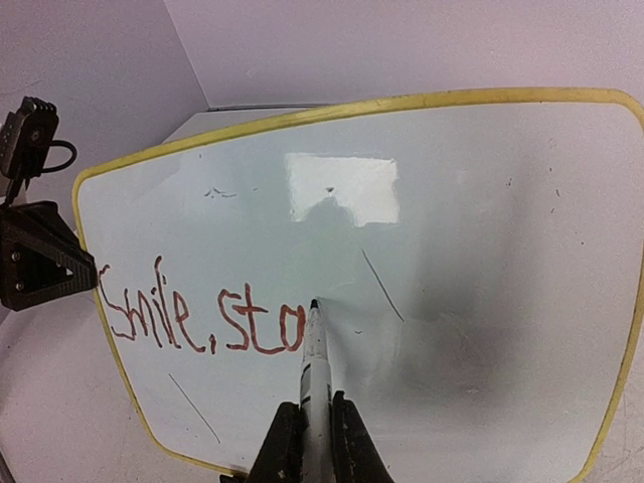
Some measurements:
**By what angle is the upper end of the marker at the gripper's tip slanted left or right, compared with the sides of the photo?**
1 deg left

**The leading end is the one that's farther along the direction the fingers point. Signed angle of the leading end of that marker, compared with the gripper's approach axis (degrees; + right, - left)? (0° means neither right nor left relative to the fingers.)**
0

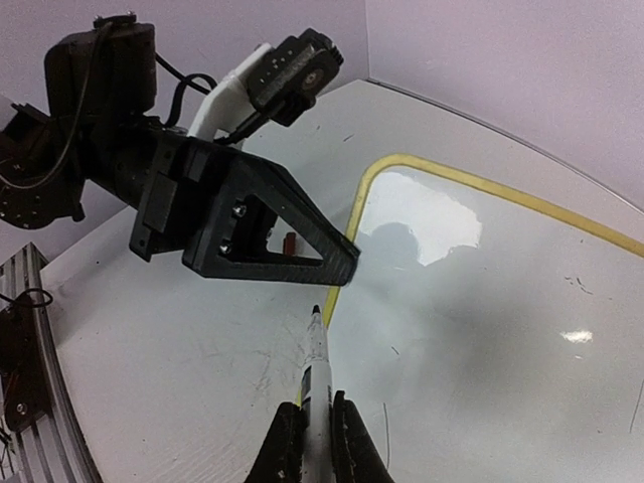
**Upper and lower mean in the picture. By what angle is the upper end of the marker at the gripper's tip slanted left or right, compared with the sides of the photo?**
0 deg

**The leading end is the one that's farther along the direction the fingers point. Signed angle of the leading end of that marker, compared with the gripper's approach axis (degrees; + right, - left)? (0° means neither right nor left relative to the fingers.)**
1

